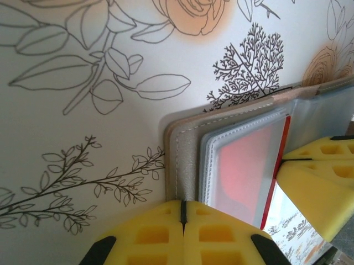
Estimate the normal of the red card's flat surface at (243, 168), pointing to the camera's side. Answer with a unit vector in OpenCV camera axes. (0.57, 0.36, -0.74)
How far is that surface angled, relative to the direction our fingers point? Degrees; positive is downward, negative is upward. 1
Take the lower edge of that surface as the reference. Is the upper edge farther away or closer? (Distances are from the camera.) Closer
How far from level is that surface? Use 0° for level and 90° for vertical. 1 deg
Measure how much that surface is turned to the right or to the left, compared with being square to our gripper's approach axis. Right by 36 deg
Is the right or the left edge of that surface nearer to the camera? Left
